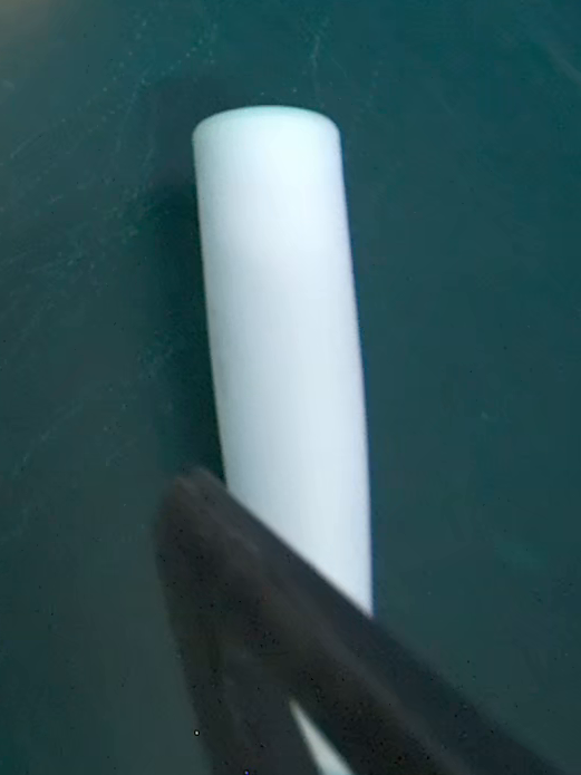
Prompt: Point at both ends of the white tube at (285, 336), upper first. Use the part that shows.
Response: (263, 106) and (310, 601)

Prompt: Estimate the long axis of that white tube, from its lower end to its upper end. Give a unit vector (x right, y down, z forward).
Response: [0.00, -1.00, 0.05]

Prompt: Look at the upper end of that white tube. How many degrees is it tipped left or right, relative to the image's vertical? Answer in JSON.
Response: {"direction": "left", "degrees": 5}

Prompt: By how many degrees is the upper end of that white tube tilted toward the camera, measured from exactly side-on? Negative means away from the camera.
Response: -6

